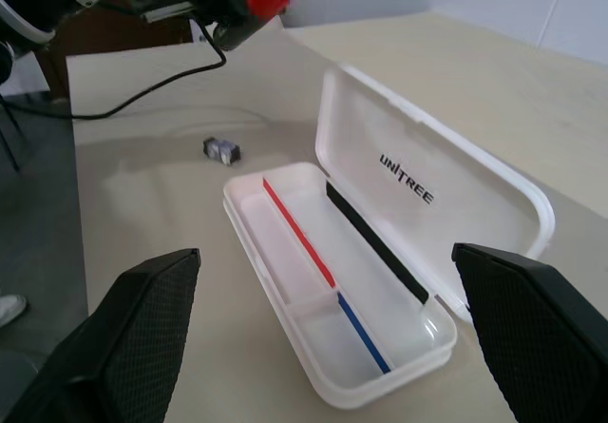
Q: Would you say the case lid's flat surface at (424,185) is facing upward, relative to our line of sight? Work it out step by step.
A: Normal (right, down, forward): (-0.90, 0.21, -0.38)
Result: no
